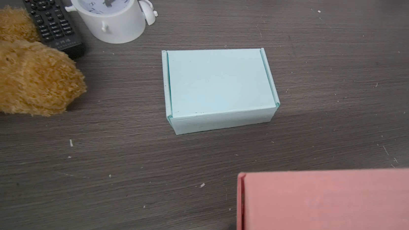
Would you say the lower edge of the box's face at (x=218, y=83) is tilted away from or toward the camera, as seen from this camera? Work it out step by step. Normal (right, down, forward): (-0.03, -0.48, -0.88)
Result: toward the camera
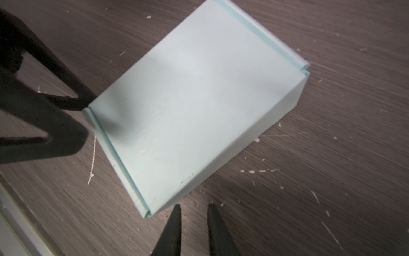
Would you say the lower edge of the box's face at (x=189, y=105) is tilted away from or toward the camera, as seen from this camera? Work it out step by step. Normal (right, down, forward): (-0.10, -0.22, -0.97)
Result: toward the camera
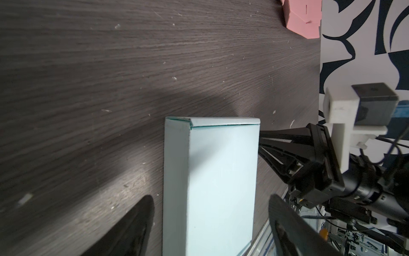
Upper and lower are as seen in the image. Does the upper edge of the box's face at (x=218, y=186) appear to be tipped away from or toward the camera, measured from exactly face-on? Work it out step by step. Normal (right, down, forward): (0.64, 0.12, -0.76)
Result: toward the camera
